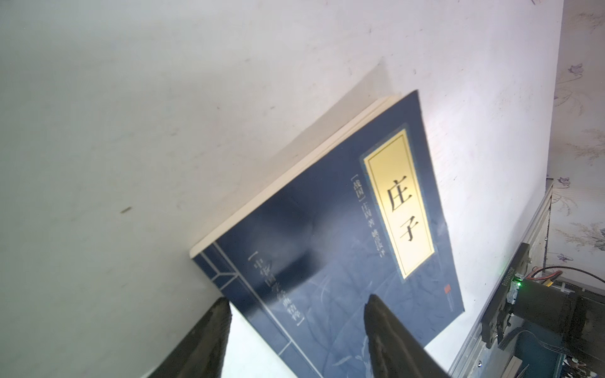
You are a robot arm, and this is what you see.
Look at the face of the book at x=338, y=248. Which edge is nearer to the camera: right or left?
the left edge
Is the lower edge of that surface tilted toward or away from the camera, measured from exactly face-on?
away
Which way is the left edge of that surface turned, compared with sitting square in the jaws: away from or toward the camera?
toward
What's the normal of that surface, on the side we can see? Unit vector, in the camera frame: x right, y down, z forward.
x=0.44, y=0.23, z=-0.87
